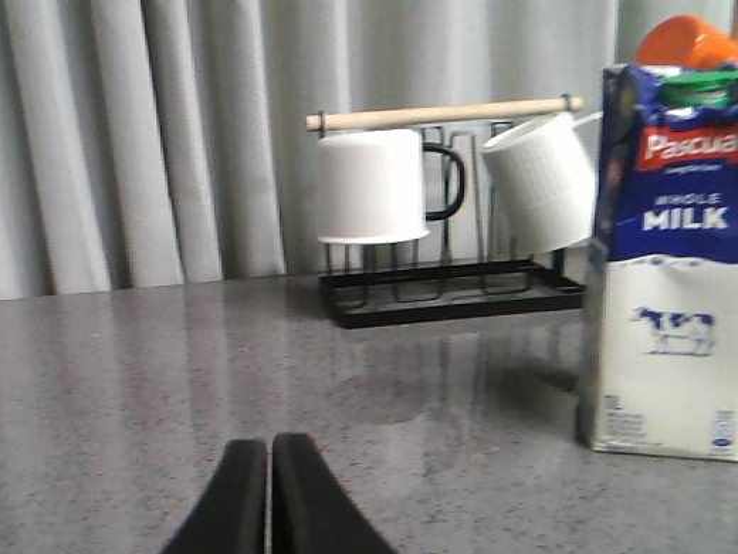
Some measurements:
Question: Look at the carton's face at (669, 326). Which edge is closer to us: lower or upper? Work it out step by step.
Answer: Normal (right, down, forward): [-0.14, 0.23, -0.96]
Result: Upper

